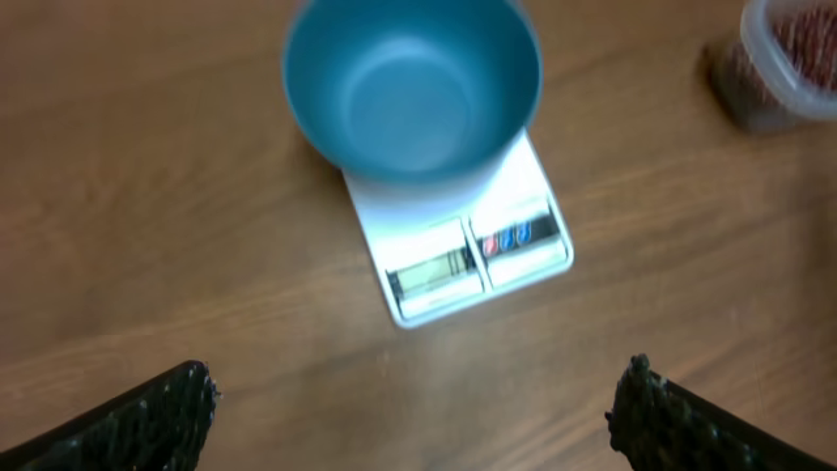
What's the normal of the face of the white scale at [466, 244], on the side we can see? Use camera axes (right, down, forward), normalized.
x=0.07, y=-0.13, z=-0.99
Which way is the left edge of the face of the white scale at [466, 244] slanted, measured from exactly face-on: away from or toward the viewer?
toward
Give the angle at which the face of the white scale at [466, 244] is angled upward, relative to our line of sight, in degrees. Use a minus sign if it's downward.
6
